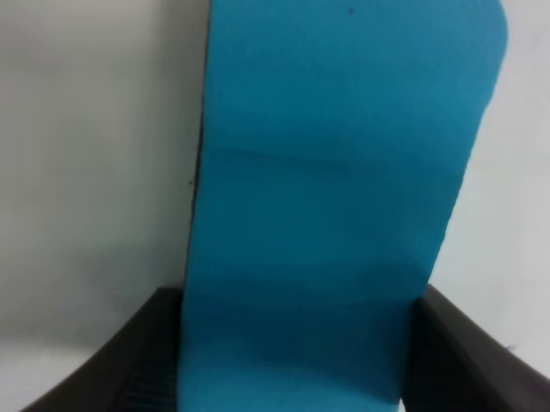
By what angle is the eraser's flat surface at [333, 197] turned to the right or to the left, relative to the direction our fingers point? 4 deg right.
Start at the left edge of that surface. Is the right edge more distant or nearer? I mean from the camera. More distant.
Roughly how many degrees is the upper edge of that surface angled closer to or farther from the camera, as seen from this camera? 16 deg closer.
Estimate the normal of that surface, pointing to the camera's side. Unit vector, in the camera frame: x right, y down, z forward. (0.08, 0.28, -0.96)
